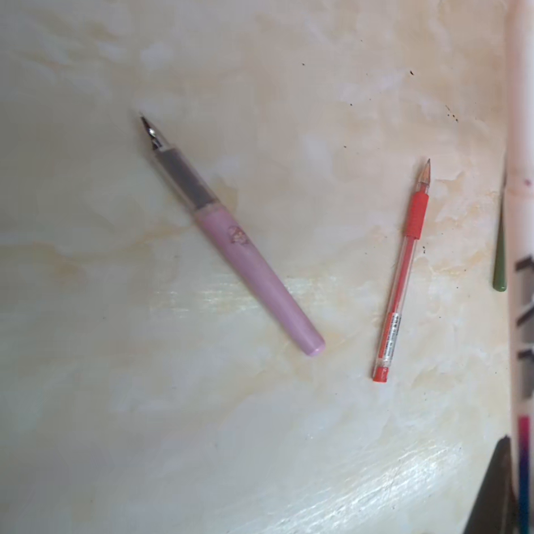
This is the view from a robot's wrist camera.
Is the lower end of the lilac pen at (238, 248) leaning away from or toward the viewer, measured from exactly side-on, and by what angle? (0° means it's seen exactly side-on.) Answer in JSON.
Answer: {"direction": "away", "degrees": 1}
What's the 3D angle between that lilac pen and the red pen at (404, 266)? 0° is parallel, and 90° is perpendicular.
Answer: 51°
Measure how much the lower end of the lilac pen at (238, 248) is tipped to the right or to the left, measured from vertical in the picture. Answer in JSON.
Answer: {"direction": "right", "degrees": 37}
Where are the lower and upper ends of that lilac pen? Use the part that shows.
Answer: (318, 353) and (139, 118)
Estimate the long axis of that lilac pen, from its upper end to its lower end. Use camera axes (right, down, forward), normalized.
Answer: x=0.55, y=0.83, z=0.08
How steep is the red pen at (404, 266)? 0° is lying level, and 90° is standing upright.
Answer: 0°
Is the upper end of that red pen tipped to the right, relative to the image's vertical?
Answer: yes
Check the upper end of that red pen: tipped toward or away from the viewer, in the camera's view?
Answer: away
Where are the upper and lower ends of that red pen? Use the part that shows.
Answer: (429, 160) and (378, 381)
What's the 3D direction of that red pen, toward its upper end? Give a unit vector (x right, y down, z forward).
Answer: x=0.27, y=-0.95, z=0.13
